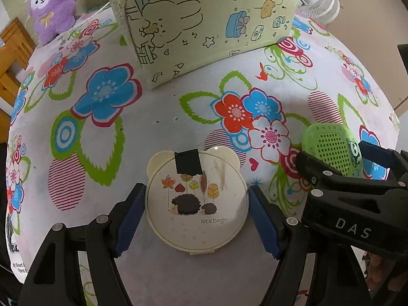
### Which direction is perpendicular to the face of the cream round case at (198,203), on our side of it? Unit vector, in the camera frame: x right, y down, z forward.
(0.06, -0.31, -0.95)

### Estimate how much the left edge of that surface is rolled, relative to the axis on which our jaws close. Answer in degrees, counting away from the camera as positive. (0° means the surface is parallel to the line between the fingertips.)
0

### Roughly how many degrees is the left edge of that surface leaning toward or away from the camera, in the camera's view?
2° toward the camera

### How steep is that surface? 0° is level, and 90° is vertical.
2°

